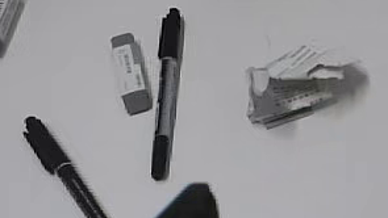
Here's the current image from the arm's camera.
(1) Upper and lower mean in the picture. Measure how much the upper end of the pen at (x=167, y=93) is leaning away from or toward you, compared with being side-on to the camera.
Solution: 38 deg away
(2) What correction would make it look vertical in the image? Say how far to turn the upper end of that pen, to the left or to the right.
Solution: turn it 5 deg left
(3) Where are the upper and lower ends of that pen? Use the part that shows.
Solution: (x=173, y=8) and (x=160, y=179)
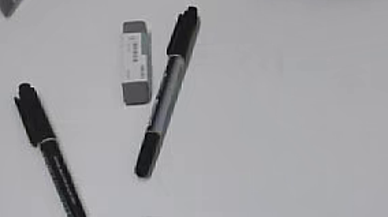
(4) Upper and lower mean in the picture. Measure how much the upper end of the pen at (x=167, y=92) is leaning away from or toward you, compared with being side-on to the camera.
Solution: 38 deg away
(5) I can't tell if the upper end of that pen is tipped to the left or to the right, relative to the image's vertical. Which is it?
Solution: right
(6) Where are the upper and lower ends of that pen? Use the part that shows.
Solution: (x=191, y=6) and (x=143, y=178)
